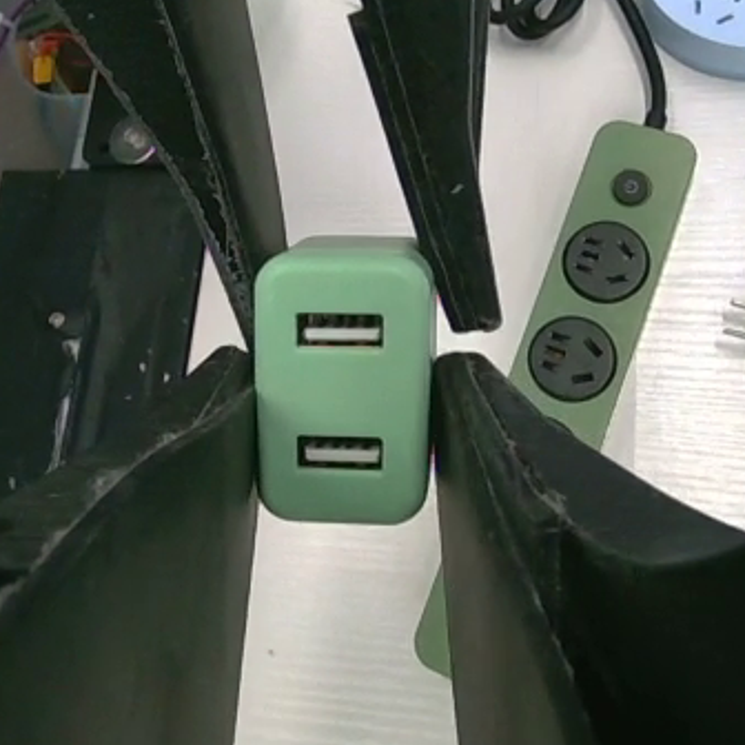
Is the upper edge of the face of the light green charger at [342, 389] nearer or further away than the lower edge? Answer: nearer
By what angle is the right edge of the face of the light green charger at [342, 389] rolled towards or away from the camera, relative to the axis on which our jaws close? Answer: 1° towards the camera
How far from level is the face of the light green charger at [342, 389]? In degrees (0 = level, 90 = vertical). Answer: 25°
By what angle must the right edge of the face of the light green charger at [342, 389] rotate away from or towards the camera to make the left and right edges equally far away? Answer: turn it 3° away from the camera
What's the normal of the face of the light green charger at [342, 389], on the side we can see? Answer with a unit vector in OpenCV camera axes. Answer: (-0.01, 0.20, -0.98)
